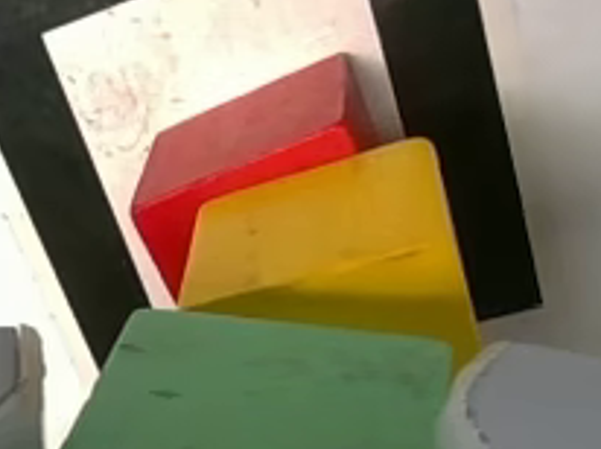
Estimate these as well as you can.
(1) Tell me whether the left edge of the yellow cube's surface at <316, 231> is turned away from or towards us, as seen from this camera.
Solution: away
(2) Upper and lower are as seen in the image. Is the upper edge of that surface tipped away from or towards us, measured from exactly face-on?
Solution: away
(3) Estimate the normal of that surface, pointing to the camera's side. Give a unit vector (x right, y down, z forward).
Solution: (-0.28, -0.84, -0.46)
